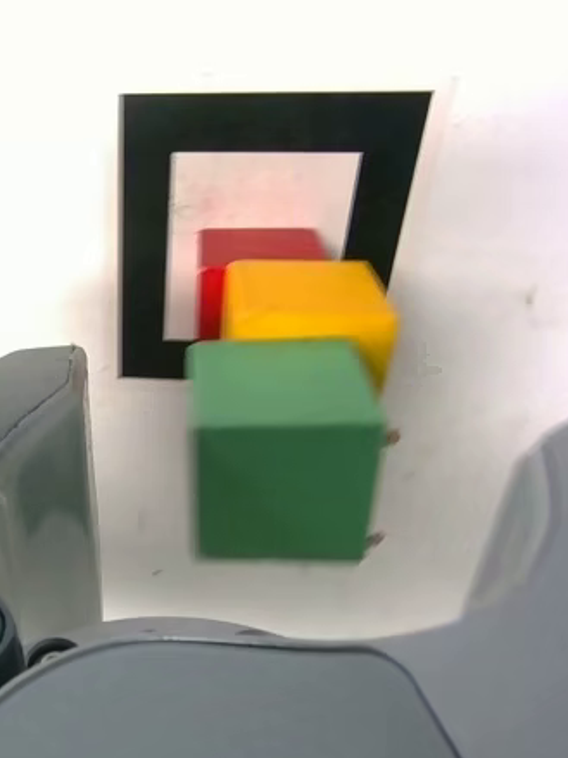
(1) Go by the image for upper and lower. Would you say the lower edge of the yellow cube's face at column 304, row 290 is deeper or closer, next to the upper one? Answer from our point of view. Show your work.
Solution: Normal (right, down, forward): x=0.11, y=-0.87, z=-0.49
Result: Closer
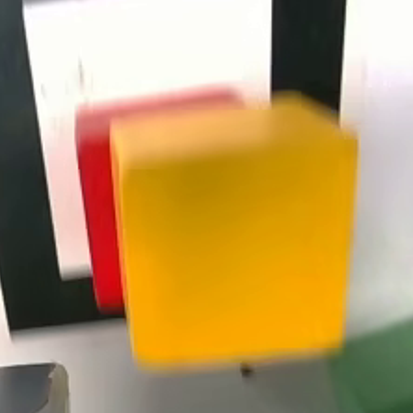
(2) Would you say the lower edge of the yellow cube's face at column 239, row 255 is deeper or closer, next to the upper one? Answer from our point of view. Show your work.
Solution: Normal (right, down, forward): x=0.15, y=0.33, z=-0.93
Result: Deeper
